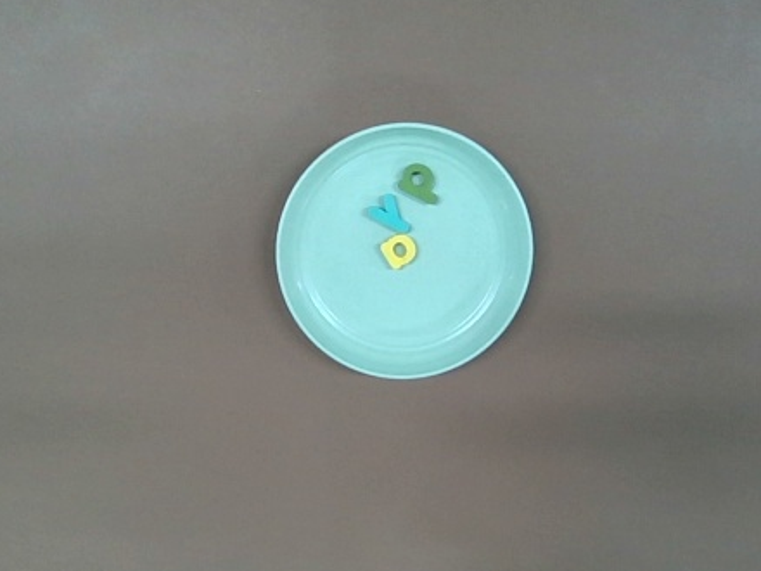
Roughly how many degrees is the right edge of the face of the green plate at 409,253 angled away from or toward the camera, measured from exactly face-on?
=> 2° away from the camera
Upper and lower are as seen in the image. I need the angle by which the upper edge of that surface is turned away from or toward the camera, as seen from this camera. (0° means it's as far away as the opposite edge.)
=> 9° toward the camera
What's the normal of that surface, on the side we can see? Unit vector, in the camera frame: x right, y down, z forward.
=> x=0.00, y=0.20, z=-0.98
